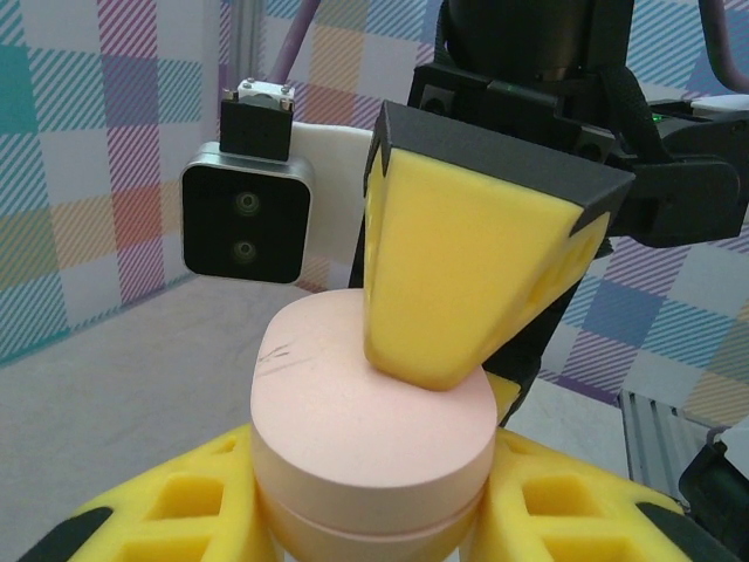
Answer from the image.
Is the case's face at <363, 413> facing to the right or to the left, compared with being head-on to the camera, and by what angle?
4° right

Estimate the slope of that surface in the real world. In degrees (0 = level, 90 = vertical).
7°

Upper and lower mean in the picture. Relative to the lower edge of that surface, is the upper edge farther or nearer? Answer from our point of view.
farther

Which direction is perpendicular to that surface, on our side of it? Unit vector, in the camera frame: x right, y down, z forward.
(0.06, -0.88, -0.47)

